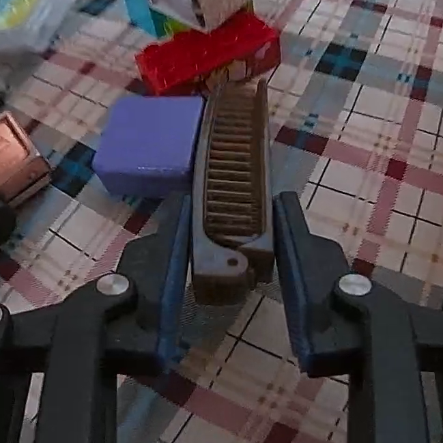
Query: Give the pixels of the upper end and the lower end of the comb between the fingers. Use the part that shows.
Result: column 236, row 79 and column 230, row 305
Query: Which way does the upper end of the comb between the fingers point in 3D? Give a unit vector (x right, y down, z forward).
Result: [0.04, -0.88, 0.47]
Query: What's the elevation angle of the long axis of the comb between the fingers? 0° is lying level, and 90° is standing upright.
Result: 0°.
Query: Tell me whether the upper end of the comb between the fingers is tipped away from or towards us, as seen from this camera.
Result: Away.
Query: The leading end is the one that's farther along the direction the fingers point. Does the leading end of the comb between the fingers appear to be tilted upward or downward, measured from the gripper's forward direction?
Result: Up.
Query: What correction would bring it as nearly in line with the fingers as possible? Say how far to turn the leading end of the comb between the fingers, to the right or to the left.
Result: Turn it 2° left.
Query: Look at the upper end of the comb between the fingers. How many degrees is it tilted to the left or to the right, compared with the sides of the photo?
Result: 2° right.
